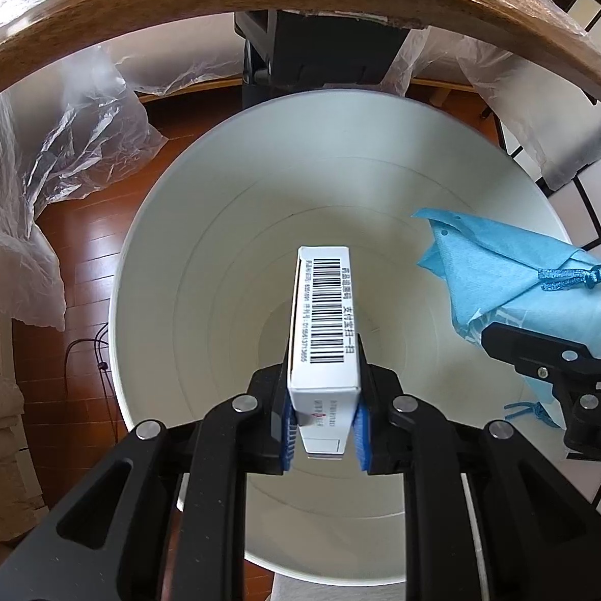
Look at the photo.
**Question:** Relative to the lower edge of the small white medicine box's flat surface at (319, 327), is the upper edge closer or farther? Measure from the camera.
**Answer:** farther

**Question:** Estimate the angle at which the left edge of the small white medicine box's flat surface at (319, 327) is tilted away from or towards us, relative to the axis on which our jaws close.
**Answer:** 3° away

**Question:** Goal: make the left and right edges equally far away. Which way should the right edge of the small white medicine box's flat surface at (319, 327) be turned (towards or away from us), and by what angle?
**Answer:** turn it 3° away from us

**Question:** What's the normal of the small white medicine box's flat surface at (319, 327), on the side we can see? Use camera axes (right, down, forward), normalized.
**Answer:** x=-0.09, y=-0.63, z=-0.77

